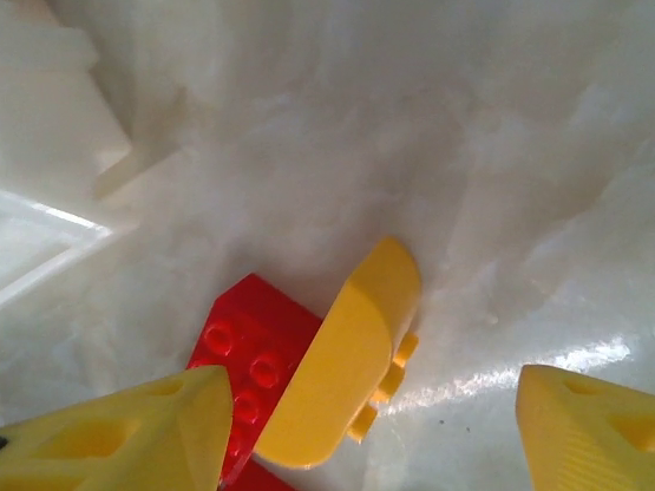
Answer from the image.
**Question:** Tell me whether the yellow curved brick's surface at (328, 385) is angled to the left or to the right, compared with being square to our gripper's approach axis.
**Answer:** left

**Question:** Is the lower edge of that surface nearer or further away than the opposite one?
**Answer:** further away

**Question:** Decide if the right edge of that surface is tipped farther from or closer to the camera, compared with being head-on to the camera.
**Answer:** closer

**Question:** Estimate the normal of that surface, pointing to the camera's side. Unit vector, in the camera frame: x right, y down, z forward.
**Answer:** (-0.36, 0.35, -0.86)

